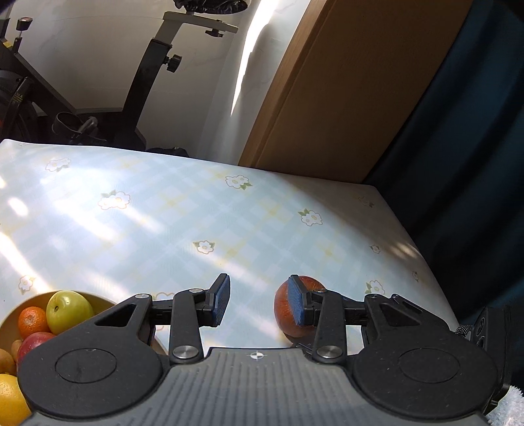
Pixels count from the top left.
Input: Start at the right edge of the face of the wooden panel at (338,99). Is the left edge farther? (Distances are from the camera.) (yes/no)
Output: no
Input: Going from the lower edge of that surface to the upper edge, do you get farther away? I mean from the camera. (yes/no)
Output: no
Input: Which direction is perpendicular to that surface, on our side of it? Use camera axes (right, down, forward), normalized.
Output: [0.24, 0.74, -0.63]
